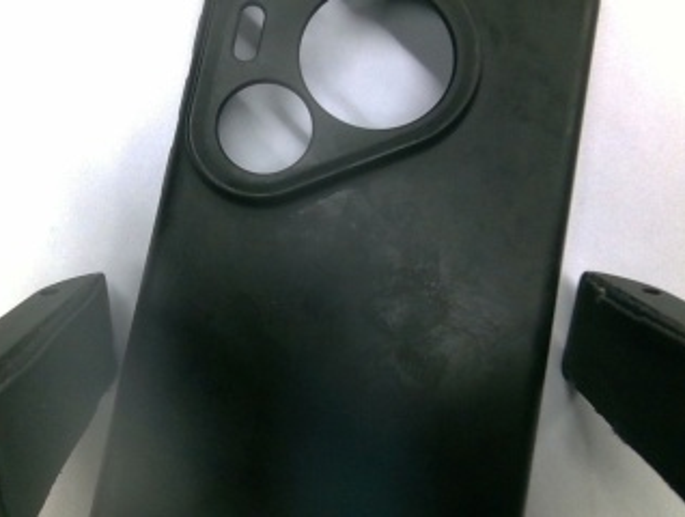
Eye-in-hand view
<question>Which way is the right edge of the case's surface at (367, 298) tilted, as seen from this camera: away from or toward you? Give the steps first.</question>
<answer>Normal (right, down, forward): (0.10, -0.07, -0.99)
Result: away</answer>
